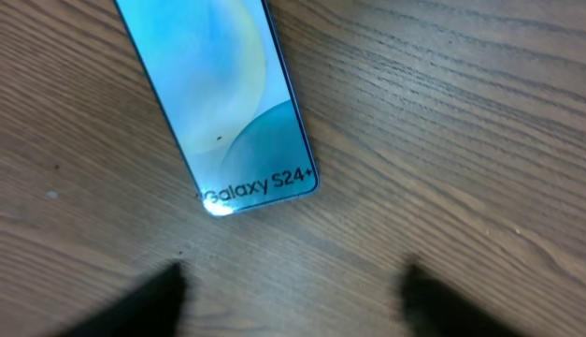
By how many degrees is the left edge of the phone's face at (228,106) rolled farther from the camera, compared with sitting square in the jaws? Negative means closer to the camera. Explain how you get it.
Normal (right, down, forward): x=-0.07, y=0.35, z=-0.93
Line between the fingertips: x=1.00, y=0.01, z=-0.02
Result: 3
